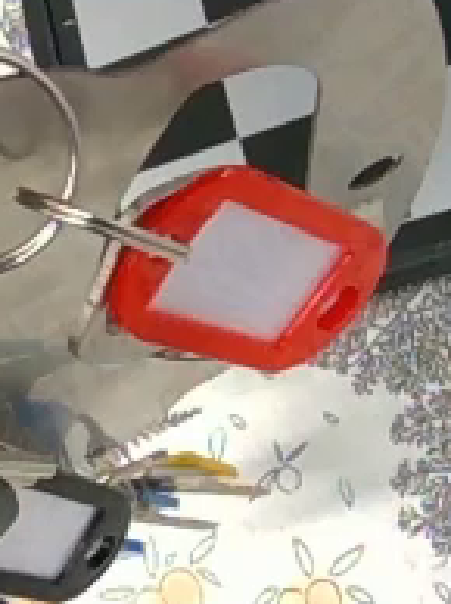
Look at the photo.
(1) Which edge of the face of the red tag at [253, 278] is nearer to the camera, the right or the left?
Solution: Left.
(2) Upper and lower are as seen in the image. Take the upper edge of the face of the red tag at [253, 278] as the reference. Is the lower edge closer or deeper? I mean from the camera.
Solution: Deeper.
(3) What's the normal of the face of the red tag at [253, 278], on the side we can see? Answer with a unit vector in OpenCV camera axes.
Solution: [0.56, 0.60, -0.57]
